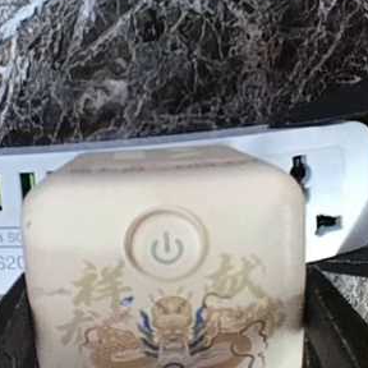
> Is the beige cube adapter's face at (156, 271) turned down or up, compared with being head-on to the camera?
Down.
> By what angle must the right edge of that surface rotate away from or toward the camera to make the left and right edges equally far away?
Turn it toward the camera by 2°.
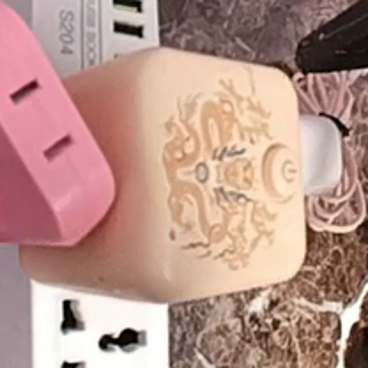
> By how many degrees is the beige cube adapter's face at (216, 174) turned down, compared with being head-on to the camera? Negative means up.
-6
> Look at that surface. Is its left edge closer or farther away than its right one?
Closer.
